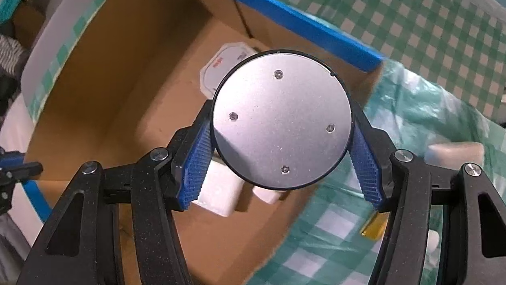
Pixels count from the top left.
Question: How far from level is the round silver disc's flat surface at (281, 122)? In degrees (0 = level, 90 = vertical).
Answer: 10 deg.

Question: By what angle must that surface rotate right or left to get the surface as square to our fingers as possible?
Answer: Turn it 1 deg right.

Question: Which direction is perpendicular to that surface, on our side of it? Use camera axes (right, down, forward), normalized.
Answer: x=-0.13, y=0.18, z=-0.98

